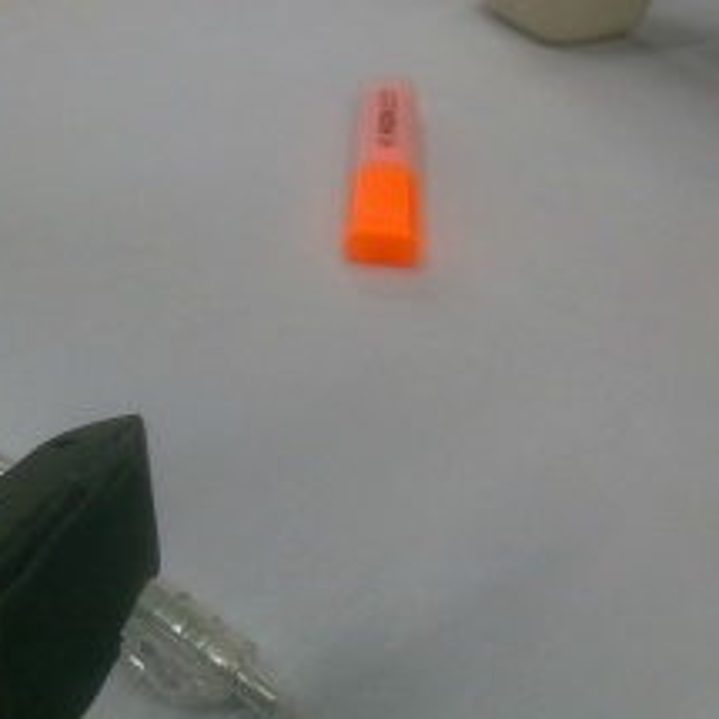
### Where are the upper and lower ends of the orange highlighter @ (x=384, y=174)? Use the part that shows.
(x=389, y=78) and (x=380, y=264)

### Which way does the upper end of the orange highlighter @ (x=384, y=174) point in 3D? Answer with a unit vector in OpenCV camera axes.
x=0.05, y=-0.70, z=0.72

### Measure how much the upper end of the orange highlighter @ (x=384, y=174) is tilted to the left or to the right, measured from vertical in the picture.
3 deg to the right

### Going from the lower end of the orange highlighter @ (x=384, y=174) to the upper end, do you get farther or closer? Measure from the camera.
farther

